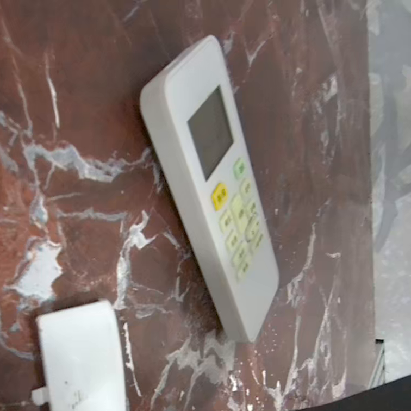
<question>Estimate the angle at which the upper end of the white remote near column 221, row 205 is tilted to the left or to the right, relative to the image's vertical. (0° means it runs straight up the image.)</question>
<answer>17 deg left</answer>
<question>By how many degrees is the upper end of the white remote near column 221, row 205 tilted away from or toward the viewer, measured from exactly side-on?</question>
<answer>24 deg toward</answer>
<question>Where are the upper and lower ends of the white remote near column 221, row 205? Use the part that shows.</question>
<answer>column 176, row 53 and column 261, row 339</answer>
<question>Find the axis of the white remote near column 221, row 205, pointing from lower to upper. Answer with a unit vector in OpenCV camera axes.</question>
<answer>x=-0.33, y=-0.87, z=-0.36</answer>
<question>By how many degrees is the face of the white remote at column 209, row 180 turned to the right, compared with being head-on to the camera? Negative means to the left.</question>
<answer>61</answer>
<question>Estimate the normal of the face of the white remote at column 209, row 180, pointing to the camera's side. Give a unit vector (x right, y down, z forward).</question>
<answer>x=0.86, y=-0.12, z=-0.49</answer>
